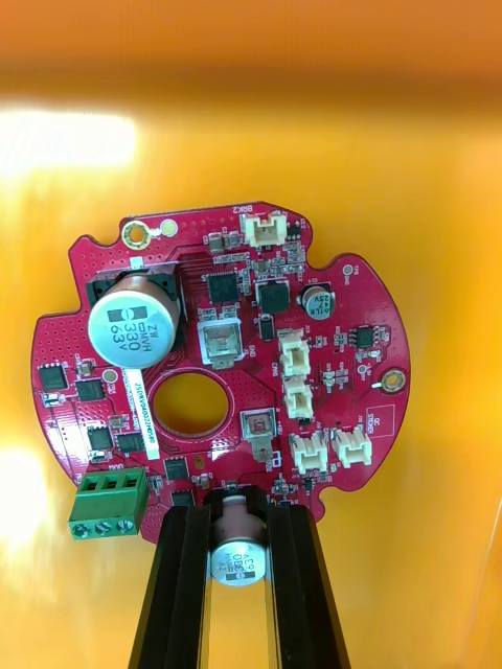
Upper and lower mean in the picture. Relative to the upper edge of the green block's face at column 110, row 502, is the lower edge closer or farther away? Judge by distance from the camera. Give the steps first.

Normal (right, down, forward): [-0.03, -0.83, -0.56]
Result: closer

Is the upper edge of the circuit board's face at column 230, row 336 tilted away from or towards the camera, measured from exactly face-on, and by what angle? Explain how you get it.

Normal (right, down, forward): [0.10, 0.31, -0.94]
Result: towards by 18°

